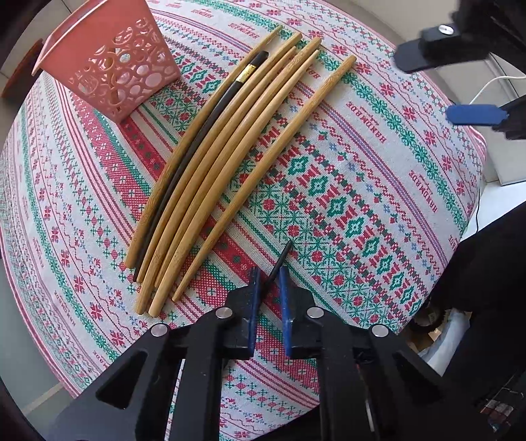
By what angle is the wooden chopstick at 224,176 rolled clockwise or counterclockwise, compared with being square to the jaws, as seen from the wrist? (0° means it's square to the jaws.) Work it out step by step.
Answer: Ends: upper 318,51; lower 152,316
Axis, lower to upper (right, down, forward): [0.51, -0.86, 0.03]
Fingers: [0.03, -0.26, 0.97]
Result: Clockwise by 31 degrees
